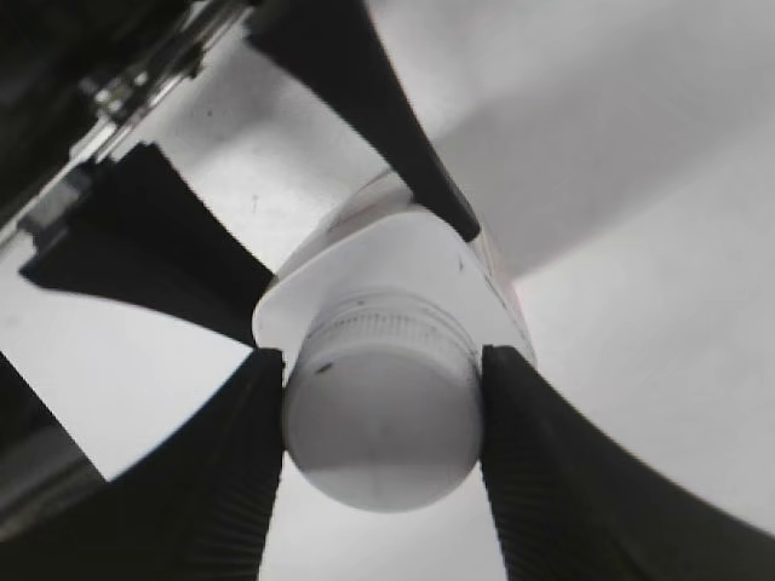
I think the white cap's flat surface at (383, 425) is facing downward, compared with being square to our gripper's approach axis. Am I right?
No.
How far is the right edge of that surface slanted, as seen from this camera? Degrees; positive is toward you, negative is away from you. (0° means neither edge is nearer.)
6
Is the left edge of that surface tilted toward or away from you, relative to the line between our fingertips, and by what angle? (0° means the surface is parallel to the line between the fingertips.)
Away by 7°.
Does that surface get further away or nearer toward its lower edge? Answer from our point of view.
Further away.
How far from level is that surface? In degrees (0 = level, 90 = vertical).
5°.
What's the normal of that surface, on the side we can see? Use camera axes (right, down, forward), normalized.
[-0.09, 0.26, -0.96]
